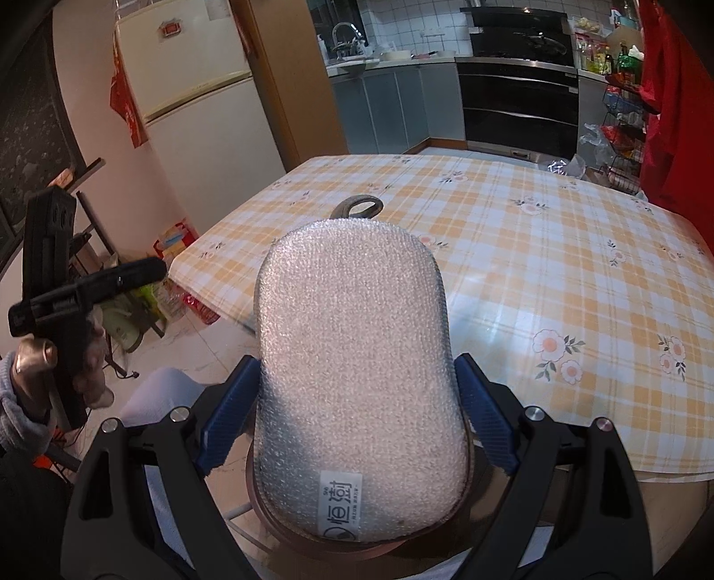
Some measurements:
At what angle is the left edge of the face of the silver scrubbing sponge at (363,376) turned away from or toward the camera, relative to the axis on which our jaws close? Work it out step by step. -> Normal (right, down, forward): (-0.04, -0.48, -0.88)
Line between the fingertips: (1.00, 0.00, 0.00)
Result: 2° away from the camera.
